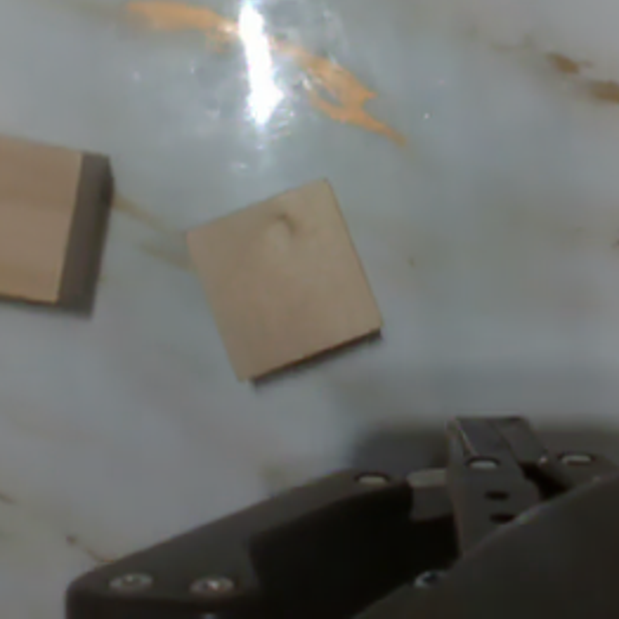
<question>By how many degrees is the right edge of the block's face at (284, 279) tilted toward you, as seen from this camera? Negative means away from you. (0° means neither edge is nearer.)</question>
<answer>2</answer>
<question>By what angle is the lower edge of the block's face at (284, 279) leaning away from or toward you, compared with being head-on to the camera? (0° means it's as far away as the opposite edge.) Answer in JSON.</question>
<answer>{"direction": "away", "degrees": 2}</answer>
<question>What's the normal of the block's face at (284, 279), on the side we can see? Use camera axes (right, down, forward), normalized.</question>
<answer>[-0.01, 0.07, -1.00]</answer>
